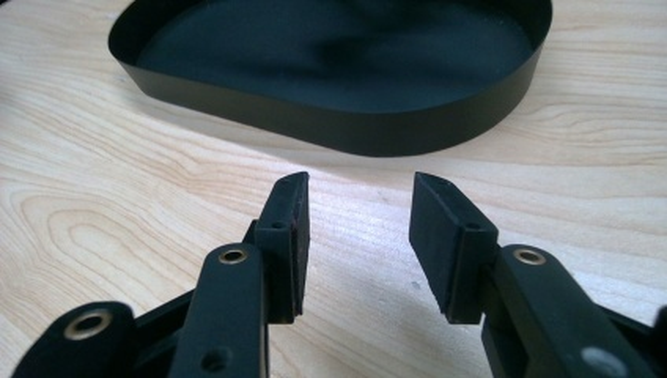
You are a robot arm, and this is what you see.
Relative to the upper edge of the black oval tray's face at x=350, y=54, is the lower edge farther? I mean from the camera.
no
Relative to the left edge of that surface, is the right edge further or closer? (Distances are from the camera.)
closer
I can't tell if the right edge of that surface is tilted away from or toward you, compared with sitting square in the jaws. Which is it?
toward
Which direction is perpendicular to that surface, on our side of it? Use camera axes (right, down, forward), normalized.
(-0.20, -0.56, -0.80)
